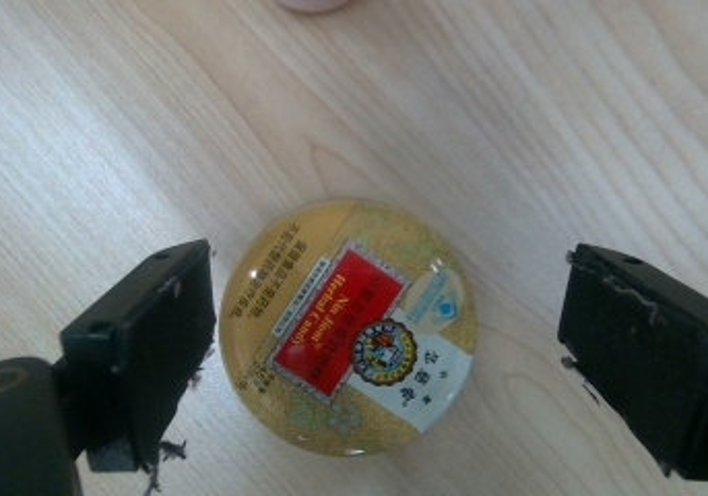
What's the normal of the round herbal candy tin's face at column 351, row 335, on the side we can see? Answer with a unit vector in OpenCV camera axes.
[0.06, -0.02, -1.00]
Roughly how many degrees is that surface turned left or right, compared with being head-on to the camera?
right by 3°
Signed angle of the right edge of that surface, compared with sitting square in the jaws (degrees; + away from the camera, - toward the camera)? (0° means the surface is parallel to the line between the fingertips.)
2
